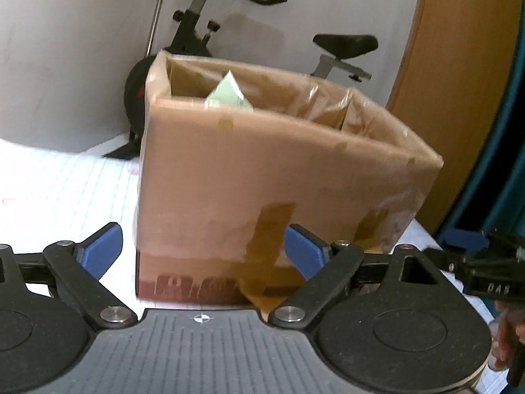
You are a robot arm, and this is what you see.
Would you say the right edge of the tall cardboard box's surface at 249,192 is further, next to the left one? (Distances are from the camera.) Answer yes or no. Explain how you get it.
Normal (right, down, forward): x=0.23, y=0.61, z=-0.75
Result: yes
